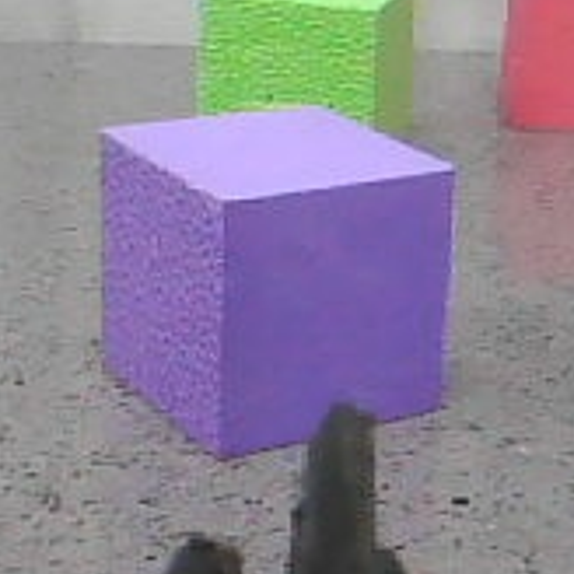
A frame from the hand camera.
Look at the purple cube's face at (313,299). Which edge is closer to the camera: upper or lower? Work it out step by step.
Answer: Normal (right, down, forward): [0.51, 0.32, -0.80]
Result: Upper.
